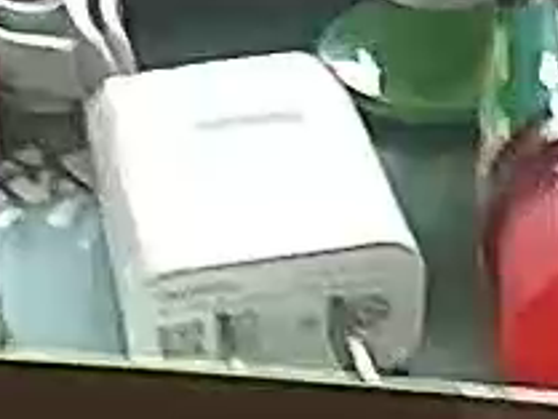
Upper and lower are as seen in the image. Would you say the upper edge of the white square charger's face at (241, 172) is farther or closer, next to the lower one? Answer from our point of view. Farther
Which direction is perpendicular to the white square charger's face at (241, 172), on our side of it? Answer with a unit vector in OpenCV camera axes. (0.01, -0.79, -0.61)
